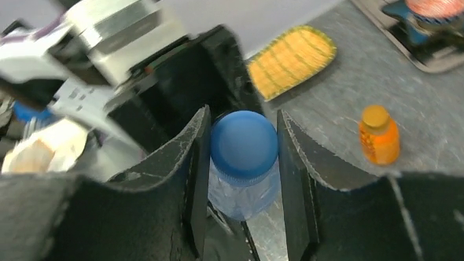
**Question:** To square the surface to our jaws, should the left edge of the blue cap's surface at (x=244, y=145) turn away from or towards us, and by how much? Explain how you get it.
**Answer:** Normal (right, down, forward): [0.03, -0.23, -0.97]
Line between the fingertips: [1.00, 0.00, -0.06]
Result: turn it away from us by 5 deg

